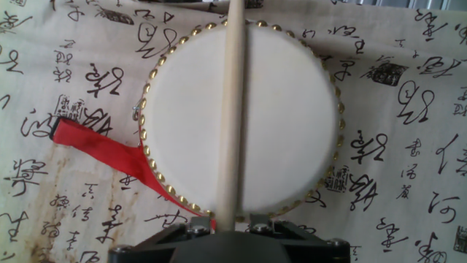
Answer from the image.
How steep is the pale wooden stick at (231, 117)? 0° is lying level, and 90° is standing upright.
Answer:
1 deg
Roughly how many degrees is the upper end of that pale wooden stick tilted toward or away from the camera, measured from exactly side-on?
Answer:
away by 3 deg
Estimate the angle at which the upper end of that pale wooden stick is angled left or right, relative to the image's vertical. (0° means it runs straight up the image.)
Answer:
right by 3 deg
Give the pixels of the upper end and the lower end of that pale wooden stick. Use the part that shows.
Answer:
(237, 0) and (226, 231)
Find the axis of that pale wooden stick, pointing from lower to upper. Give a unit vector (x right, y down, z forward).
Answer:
(0.05, -1.00, 0.01)
